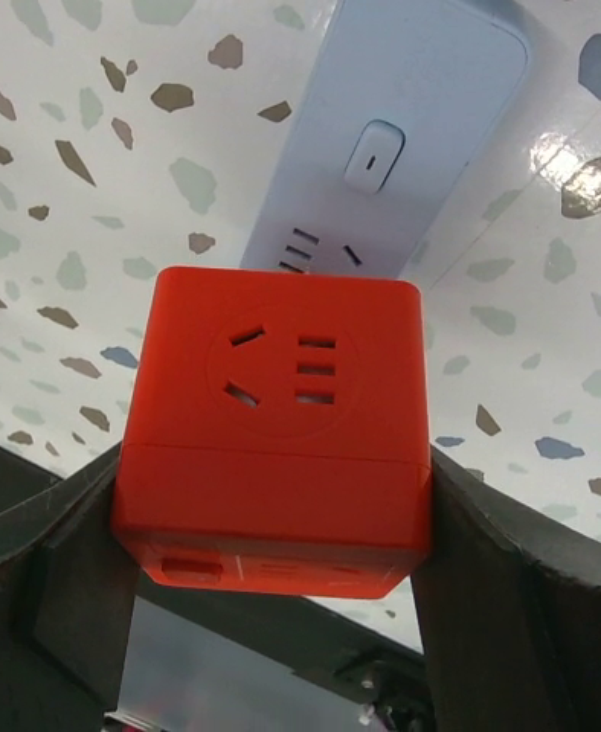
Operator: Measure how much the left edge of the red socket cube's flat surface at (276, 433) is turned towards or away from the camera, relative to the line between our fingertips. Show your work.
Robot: Normal (right, down, forward): (0.06, -0.44, -0.90)
Line between the fingertips: (1.00, 0.00, 0.03)
Result: towards the camera by 2°
